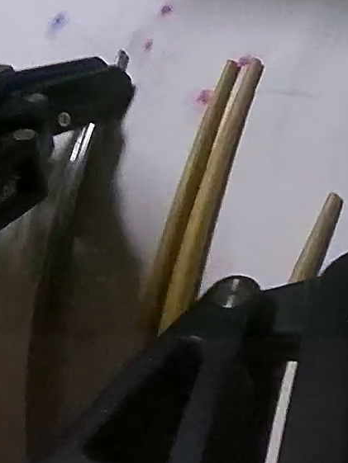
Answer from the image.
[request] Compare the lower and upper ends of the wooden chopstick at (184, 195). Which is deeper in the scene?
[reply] Upper
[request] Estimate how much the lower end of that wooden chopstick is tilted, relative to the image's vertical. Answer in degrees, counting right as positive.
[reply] -18
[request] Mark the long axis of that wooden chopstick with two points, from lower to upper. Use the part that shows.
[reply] (147, 332) and (235, 61)
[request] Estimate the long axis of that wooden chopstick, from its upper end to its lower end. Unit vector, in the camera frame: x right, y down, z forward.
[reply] x=-0.34, y=0.94, z=-0.07
